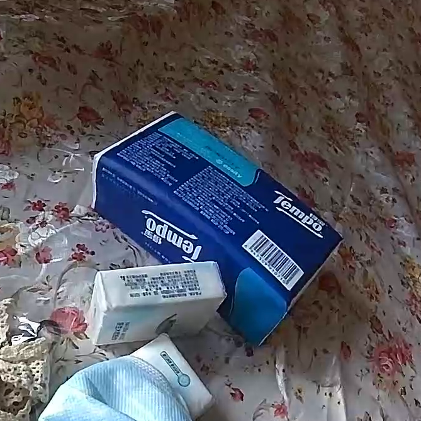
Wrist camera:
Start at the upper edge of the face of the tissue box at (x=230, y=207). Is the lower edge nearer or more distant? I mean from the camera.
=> Nearer.
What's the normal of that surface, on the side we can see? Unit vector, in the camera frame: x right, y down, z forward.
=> x=0.27, y=-0.67, z=-0.69
